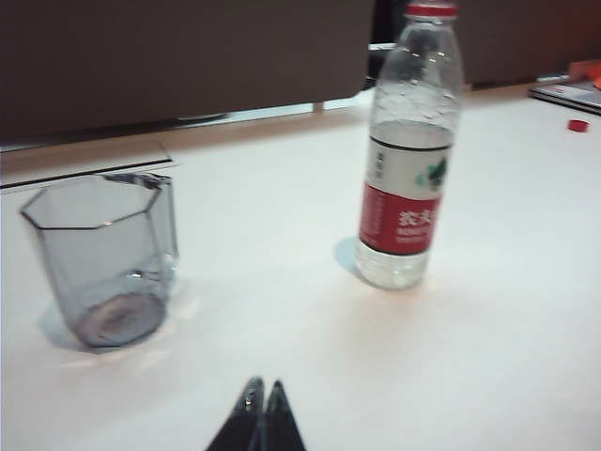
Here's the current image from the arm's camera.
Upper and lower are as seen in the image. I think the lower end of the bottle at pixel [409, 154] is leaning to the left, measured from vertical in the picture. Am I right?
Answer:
yes
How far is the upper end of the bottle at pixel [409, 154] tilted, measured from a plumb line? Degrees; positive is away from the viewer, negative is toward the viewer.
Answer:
2
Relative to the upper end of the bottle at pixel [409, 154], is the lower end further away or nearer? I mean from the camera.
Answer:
further away
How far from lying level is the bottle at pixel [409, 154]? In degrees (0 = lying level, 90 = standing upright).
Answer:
88 degrees
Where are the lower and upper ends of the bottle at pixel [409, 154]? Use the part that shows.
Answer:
[389, 289] and [431, 0]
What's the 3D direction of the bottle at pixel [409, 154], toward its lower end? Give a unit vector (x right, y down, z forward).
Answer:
x=-0.02, y=0.88, z=0.47
